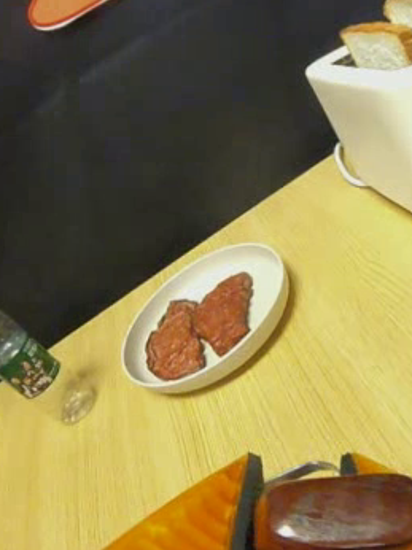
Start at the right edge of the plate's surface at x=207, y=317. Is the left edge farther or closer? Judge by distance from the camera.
farther
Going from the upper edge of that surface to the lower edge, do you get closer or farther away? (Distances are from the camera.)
closer
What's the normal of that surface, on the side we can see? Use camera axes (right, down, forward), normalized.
x=-0.57, y=-0.67, z=-0.47
